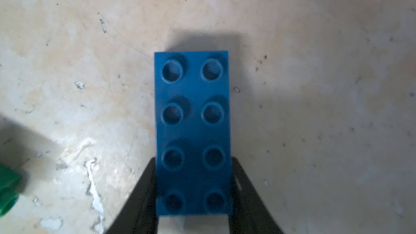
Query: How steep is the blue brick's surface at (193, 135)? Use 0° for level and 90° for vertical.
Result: 1°.
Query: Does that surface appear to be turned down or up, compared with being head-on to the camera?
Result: Down.
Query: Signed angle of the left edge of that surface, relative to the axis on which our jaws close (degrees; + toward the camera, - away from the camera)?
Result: -1
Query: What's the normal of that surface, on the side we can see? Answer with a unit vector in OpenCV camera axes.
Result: [0.08, 0.22, -0.97]
